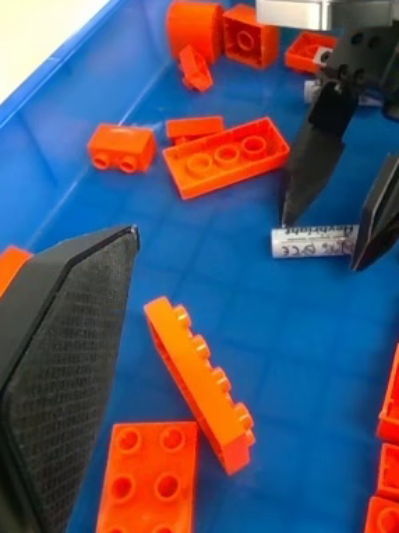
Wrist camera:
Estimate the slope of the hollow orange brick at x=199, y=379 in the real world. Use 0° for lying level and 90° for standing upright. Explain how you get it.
Ends: upper x=154, y=299; lower x=248, y=464
Axis, lower to upper (right, down, forward): (-0.42, -0.60, 0.68)
Up: (-0.10, -0.59, -0.80)
Result: 8 degrees
